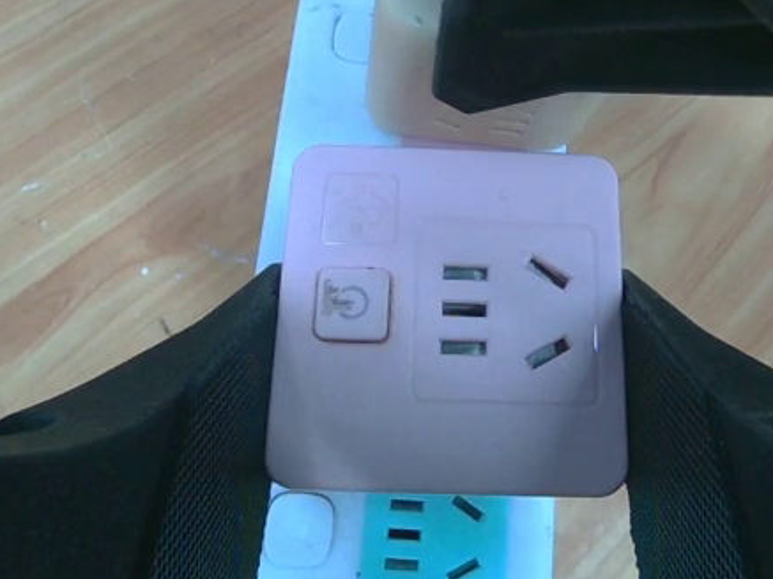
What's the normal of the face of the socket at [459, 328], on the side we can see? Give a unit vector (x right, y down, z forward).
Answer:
[-0.05, -0.15, -0.99]
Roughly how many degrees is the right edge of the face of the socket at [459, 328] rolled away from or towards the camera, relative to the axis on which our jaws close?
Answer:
3° away
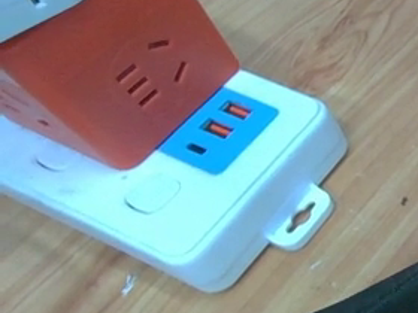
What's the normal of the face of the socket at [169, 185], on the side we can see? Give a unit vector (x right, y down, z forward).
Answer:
[-0.42, -0.56, -0.71]
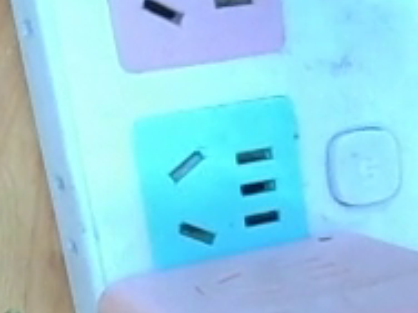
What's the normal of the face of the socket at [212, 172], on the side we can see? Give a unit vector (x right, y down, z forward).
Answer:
[0.33, 0.08, -0.94]
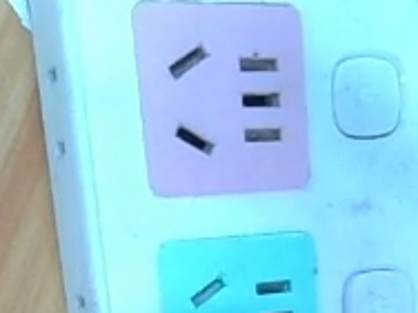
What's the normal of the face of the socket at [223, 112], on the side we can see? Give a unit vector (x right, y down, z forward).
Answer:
[0.34, -0.13, -0.93]
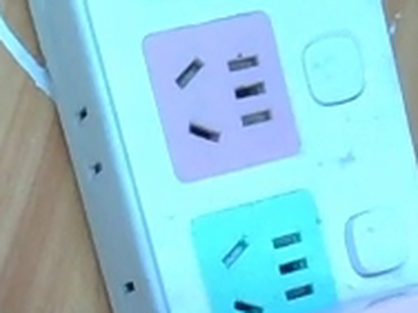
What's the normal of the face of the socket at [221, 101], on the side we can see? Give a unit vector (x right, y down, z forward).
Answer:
[0.44, -0.27, -0.86]
